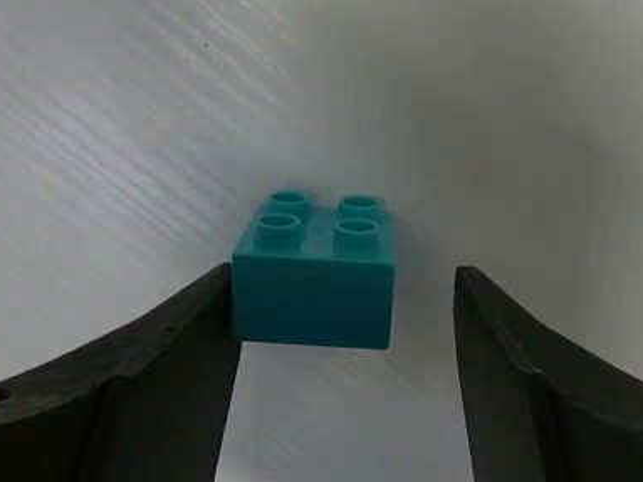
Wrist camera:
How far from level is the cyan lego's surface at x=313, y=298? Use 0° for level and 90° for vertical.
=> 5 deg.
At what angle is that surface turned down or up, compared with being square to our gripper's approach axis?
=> 29 deg up.
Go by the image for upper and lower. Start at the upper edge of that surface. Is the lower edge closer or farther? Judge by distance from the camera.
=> Farther.
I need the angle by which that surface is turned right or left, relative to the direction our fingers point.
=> 4 deg left.
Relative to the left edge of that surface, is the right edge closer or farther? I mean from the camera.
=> Closer.
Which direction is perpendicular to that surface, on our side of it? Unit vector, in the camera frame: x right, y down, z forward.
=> [-0.14, 0.42, -0.90]
